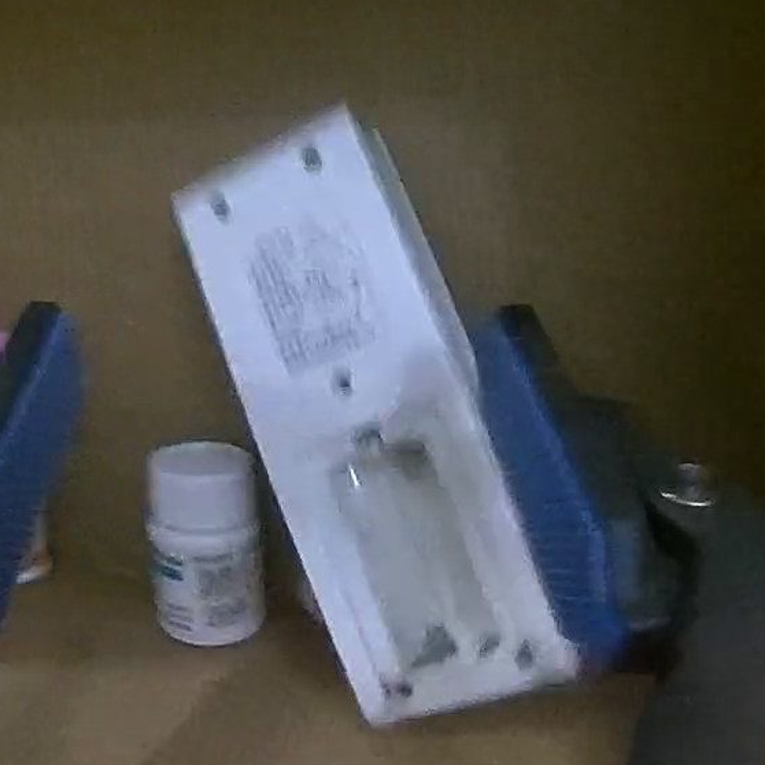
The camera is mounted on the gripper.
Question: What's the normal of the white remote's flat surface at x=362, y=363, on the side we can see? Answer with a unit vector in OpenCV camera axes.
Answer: [-0.35, 0.07, -0.93]

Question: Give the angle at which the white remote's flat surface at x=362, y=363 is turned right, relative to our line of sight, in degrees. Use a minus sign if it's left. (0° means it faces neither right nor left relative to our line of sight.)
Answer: -22

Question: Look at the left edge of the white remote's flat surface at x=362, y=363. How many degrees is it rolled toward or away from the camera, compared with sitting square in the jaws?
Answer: Away by 27 degrees

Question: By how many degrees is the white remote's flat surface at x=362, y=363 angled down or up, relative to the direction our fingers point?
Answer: Up by 29 degrees

